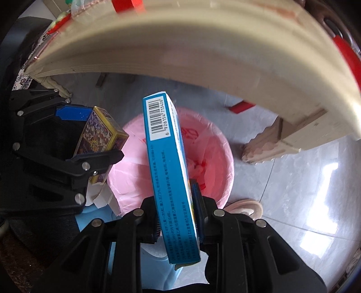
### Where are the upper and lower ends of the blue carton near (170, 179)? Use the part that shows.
(156, 92) and (187, 265)

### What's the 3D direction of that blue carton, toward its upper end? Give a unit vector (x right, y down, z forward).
x=-0.19, y=-0.93, z=0.32

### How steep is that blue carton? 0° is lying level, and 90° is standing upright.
4°

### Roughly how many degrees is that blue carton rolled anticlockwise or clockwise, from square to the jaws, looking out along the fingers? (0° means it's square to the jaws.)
12° anticlockwise

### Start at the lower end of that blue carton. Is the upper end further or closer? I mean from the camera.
Further

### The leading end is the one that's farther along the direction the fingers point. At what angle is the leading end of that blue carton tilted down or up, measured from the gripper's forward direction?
59° up

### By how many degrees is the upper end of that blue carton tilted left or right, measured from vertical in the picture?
10° left

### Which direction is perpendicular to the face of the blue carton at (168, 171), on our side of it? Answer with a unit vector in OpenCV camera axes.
x=-0.06, y=-0.31, z=-0.95

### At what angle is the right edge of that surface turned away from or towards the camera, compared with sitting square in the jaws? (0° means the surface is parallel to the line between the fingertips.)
4° towards

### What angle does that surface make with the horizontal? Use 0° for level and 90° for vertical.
7°

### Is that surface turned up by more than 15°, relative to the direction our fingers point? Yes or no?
Yes

